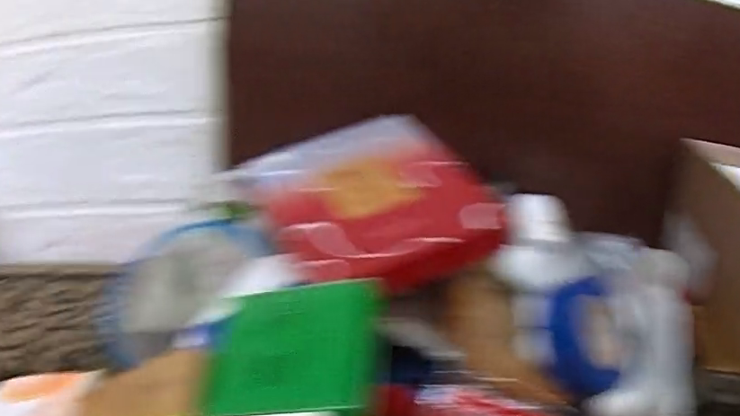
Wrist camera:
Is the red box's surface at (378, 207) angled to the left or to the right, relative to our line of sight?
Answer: left
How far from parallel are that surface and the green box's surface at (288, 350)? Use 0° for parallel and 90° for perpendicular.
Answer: 12°
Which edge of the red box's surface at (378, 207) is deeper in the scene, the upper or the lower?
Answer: upper
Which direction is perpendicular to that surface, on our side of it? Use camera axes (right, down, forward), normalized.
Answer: x=-0.15, y=-0.81, z=-0.57
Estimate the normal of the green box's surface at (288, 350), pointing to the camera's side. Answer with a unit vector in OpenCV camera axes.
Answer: x=-0.27, y=-0.67, z=-0.69
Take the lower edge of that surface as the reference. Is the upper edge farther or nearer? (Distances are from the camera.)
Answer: farther
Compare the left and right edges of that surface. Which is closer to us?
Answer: right
